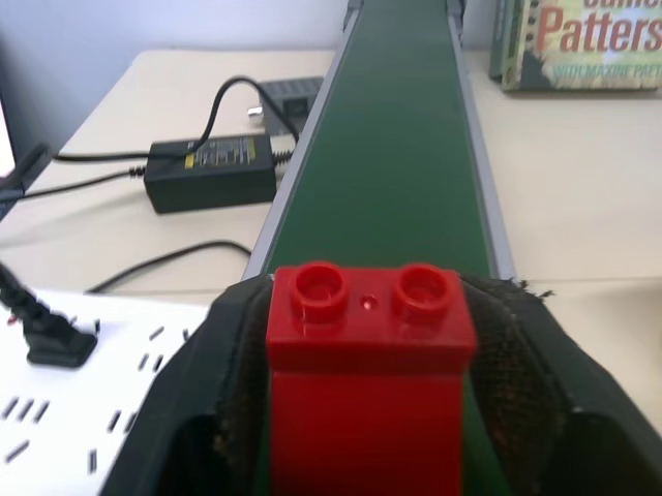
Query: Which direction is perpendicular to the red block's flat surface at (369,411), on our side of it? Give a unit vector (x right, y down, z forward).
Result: (-0.04, 0.16, -0.99)
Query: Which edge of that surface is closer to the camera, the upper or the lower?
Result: the upper edge
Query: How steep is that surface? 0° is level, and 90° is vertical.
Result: 56°
